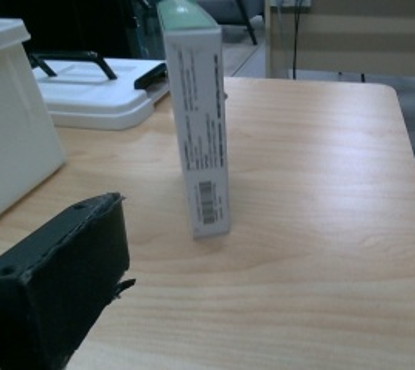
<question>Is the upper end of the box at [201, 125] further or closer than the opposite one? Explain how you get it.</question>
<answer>Ends: upper [187, 0]; lower [213, 235]
Axis, lower to upper (right, down, forward): (-0.09, -0.82, -0.56)
Result: closer</answer>
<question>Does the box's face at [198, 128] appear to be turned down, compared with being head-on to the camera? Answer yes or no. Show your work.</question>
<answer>Normal (right, down, forward): (0.10, 0.55, -0.83)
Result: yes</answer>
